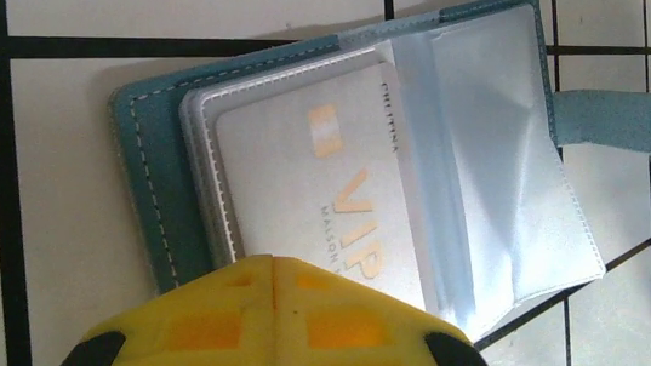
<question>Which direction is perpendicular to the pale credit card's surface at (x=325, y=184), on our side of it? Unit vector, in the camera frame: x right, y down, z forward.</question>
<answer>(0.65, 0.09, -0.75)</answer>
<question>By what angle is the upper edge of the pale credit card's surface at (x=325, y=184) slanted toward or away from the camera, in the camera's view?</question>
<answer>Toward by 7 degrees</answer>
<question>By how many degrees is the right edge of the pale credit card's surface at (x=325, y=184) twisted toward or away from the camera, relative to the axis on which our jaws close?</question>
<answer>Away by 34 degrees</answer>
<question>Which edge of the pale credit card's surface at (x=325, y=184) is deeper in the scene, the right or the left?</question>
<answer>Right</answer>
